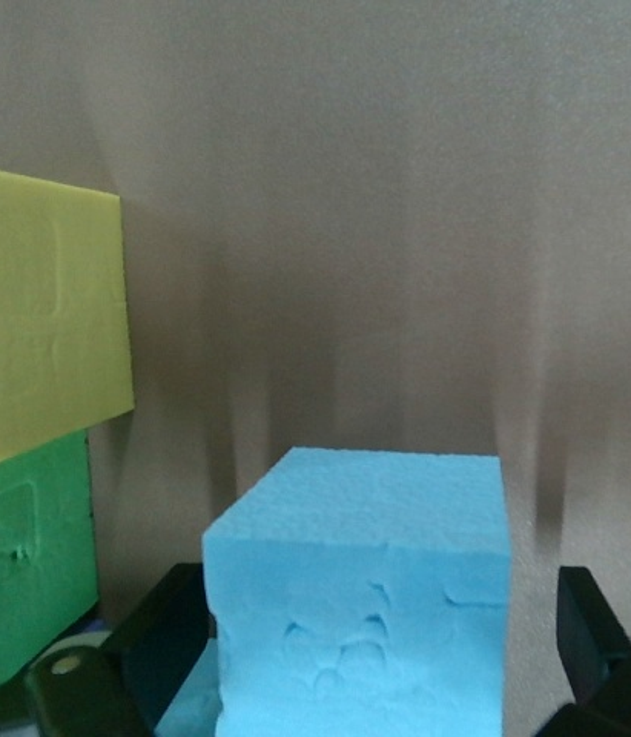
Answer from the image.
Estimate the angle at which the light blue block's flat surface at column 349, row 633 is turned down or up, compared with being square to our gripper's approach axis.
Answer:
down by 4°
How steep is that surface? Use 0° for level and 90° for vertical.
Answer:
2°
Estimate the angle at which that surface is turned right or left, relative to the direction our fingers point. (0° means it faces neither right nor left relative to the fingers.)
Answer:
left by 3°
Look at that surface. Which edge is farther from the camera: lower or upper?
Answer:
the lower edge
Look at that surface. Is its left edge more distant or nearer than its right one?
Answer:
more distant
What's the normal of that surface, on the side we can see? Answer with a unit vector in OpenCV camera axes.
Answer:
[-0.23, 0.15, -0.96]
